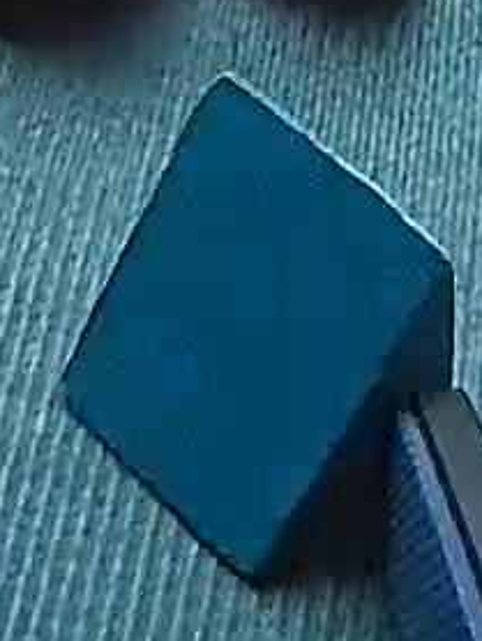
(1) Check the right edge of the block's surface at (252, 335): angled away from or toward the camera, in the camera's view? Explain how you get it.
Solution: Normal (right, down, forward): x=-0.61, y=0.09, z=-0.79
Result: toward
